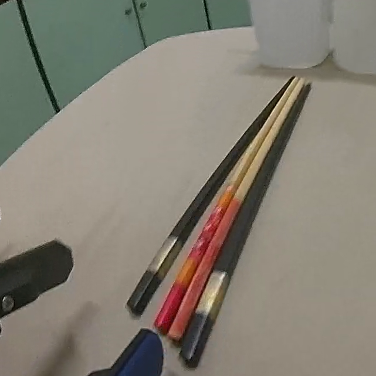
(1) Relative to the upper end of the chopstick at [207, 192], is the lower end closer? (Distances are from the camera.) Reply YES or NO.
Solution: YES
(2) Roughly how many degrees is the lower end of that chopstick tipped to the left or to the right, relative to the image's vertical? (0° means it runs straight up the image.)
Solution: 35° left
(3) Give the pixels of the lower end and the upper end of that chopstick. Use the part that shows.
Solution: [131, 313] and [294, 77]
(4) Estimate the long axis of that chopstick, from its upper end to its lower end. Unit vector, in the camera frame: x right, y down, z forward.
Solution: x=-0.48, y=0.63, z=-0.61
